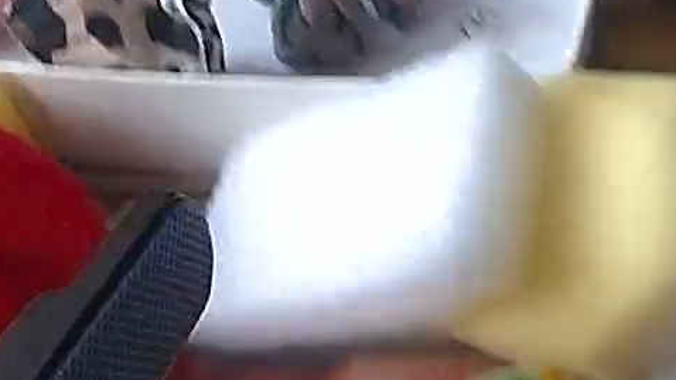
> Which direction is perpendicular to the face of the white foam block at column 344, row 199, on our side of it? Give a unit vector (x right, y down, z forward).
(-0.67, -0.48, -0.57)
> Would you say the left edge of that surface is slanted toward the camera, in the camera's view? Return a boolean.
False
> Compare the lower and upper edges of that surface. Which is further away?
The upper edge
